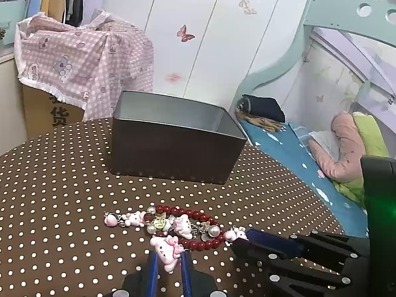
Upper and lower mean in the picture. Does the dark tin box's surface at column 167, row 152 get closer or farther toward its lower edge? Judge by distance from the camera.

farther

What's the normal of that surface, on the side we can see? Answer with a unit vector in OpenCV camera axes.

x=0.20, y=0.56, z=-0.80

